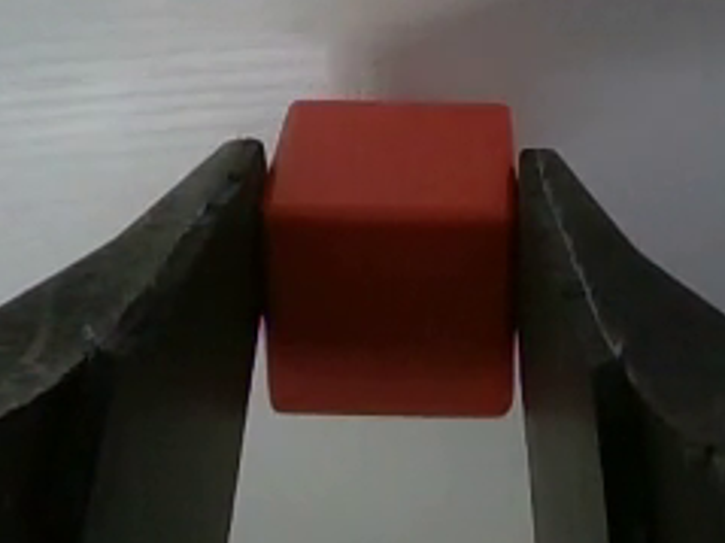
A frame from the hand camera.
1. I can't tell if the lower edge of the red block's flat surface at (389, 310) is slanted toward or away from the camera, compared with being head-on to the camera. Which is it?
away
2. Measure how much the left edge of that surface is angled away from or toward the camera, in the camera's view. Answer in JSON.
{"direction": "away", "degrees": 3}
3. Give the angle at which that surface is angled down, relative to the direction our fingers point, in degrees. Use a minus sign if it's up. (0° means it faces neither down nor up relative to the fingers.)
-30
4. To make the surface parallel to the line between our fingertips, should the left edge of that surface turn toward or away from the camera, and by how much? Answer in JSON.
{"turn": "none", "degrees": 0}
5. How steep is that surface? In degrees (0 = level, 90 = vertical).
3°
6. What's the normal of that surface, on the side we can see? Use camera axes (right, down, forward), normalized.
[-0.07, 0.53, -0.85]
